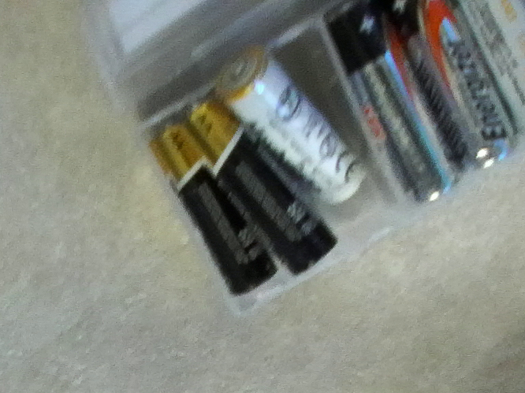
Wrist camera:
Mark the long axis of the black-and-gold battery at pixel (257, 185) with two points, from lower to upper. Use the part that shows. (316, 263) and (196, 106)
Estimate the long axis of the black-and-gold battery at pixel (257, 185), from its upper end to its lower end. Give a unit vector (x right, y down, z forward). x=0.61, y=0.79, z=0.08
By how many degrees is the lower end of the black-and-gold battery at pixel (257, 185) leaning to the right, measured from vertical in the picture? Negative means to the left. 37
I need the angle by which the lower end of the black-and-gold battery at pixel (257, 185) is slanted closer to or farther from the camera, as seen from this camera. 4° farther
